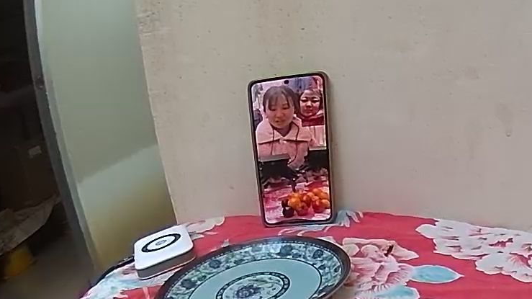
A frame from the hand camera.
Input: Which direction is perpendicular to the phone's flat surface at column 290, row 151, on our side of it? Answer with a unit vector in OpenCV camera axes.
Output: (-0.27, 0.10, -0.96)
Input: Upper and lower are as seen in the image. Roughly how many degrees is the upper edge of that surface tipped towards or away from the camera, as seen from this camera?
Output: towards by 6°
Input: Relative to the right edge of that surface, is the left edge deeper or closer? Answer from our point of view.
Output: deeper
